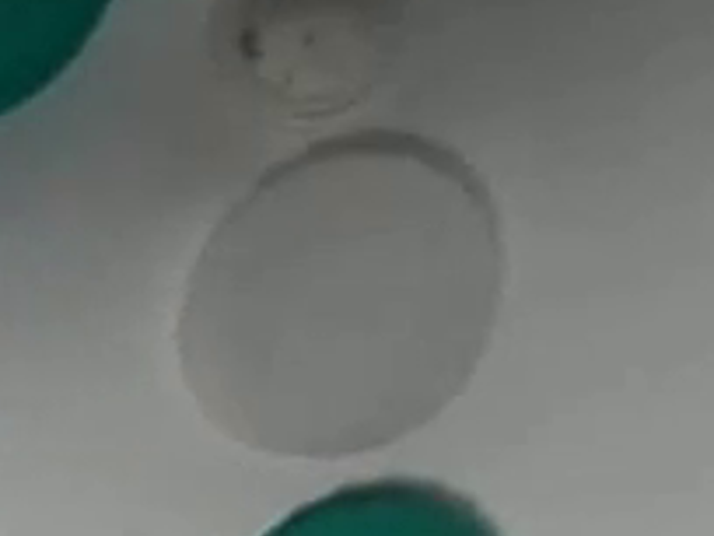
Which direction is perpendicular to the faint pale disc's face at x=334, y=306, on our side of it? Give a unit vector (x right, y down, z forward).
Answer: x=0.29, y=0.05, z=-0.96
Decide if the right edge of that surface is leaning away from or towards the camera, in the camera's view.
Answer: Away
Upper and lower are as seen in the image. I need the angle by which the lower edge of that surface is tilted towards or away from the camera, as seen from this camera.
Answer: 4° away
